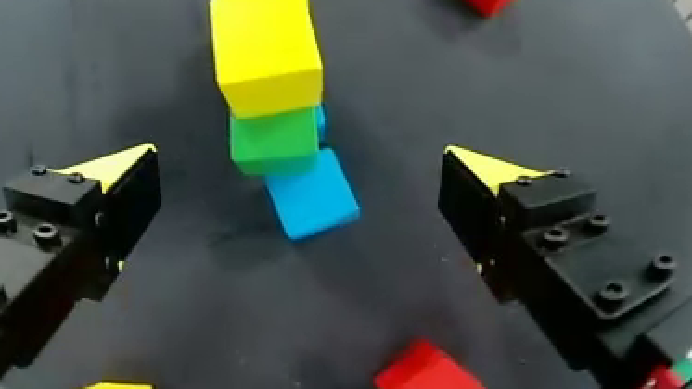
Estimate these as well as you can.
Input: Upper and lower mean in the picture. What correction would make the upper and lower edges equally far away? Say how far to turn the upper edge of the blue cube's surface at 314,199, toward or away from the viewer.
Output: turn it 2° toward the viewer
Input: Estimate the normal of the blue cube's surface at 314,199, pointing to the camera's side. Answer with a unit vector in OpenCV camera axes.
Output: x=0.12, y=-0.04, z=-0.99
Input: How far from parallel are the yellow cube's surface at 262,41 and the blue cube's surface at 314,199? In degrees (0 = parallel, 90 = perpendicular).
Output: 6°
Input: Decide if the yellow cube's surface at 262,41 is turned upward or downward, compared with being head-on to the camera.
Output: up
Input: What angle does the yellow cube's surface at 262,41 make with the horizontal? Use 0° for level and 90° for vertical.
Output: 2°
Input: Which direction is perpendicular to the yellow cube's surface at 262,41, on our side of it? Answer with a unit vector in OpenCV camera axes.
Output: x=0.07, y=-0.12, z=-0.99
